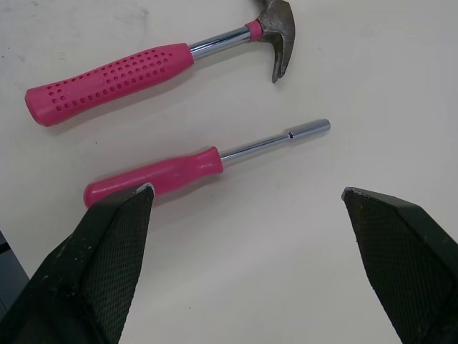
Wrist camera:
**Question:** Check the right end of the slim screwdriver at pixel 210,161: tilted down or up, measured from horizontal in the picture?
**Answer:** up

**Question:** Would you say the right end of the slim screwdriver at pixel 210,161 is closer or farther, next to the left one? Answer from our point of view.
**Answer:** farther

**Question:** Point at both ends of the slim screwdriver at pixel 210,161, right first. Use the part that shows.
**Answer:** 330,126 and 83,199

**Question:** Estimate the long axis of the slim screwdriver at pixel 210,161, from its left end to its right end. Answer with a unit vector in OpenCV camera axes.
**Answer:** (0.91, -0.29, 0.31)

